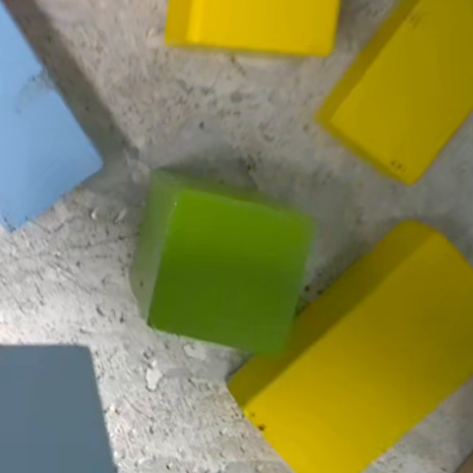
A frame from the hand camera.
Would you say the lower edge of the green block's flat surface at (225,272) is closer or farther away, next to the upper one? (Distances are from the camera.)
Farther away.
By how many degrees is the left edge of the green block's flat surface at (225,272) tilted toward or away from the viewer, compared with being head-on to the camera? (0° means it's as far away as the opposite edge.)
Toward by 15 deg.
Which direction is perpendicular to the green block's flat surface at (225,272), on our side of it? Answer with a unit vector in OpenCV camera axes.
(0.27, 0.25, -0.93)
